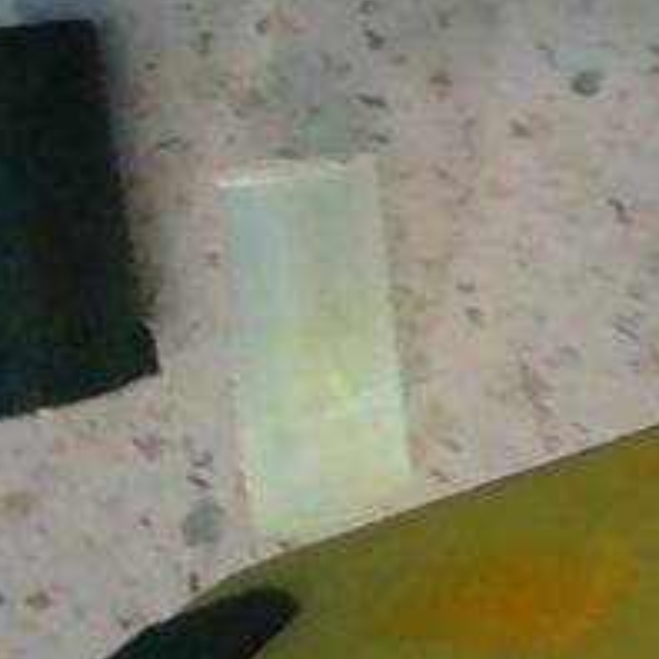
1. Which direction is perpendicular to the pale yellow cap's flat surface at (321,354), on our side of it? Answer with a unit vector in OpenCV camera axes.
(-0.33, 0.27, -0.90)
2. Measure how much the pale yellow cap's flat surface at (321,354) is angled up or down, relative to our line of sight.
Down by 18°.
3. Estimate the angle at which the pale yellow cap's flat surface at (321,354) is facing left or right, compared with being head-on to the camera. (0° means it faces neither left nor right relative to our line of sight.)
Left by 20°.
